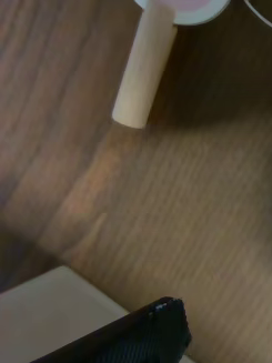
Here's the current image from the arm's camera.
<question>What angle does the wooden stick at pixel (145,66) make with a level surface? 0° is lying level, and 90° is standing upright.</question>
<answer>2 degrees</answer>
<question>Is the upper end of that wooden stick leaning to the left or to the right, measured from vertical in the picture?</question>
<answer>to the right</answer>
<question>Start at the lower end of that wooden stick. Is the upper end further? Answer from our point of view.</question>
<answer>no</answer>
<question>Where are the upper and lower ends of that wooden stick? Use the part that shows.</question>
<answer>(165,4) and (126,125)</answer>
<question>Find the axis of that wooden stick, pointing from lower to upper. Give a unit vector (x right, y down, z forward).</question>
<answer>(0.26, -0.88, -0.40)</answer>
